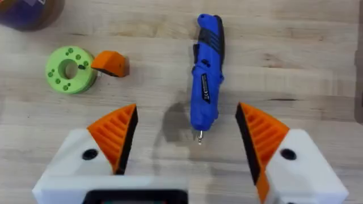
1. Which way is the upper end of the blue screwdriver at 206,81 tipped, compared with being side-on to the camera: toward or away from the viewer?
Away from the viewer
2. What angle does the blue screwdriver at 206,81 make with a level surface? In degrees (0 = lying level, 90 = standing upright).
3 degrees
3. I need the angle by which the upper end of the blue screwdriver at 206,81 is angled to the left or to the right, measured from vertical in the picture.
7 degrees to the right
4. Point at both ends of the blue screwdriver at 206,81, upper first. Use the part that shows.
213,14 and 199,144
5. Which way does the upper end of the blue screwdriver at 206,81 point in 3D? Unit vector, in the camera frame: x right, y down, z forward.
x=0.12, y=-0.99, z=0.09
